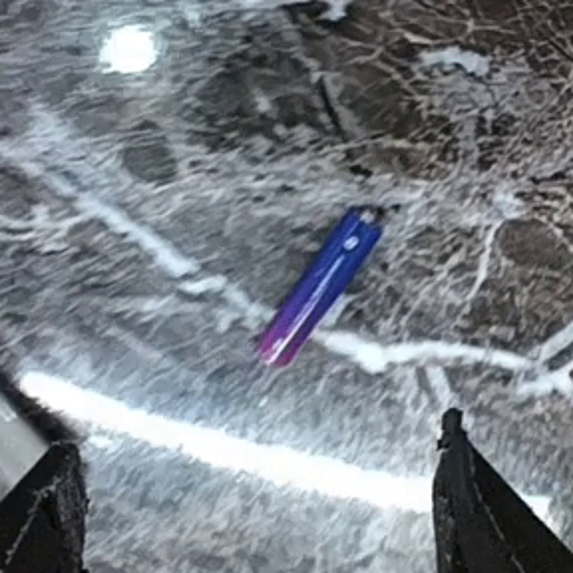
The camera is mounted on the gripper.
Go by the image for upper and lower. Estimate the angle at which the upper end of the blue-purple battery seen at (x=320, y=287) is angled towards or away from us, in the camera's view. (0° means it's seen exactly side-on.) 20° towards
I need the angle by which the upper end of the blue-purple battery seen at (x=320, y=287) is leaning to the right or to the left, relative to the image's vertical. 36° right
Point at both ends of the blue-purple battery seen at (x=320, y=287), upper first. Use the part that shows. (x=373, y=211) and (x=265, y=362)
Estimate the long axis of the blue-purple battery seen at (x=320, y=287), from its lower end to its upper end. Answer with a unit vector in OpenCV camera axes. (0.53, -0.77, -0.36)
